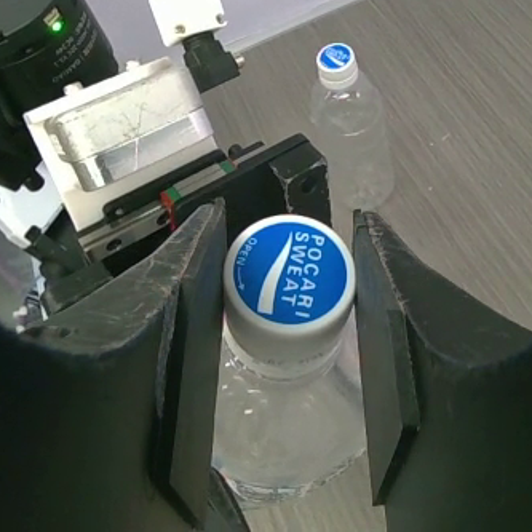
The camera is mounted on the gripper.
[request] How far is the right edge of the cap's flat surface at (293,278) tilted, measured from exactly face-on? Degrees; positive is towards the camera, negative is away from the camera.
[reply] -7
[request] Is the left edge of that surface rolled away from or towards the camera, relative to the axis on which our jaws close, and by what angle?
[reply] 7 deg towards
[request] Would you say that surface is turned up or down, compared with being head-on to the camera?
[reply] up
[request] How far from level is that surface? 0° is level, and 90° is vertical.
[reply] 16 deg
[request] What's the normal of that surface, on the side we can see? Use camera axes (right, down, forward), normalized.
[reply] (0.07, -0.44, -0.90)
